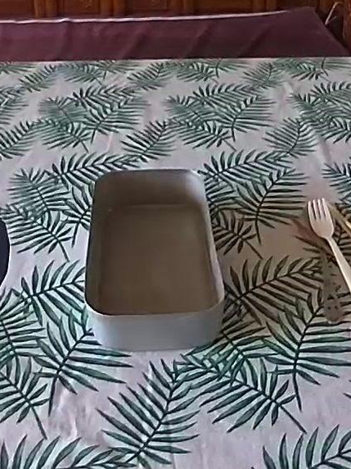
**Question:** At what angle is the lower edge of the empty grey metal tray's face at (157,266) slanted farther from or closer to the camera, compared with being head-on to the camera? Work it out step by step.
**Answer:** Normal (right, down, forward): (-0.02, -0.71, -0.70)
Result: 42° closer to the camera

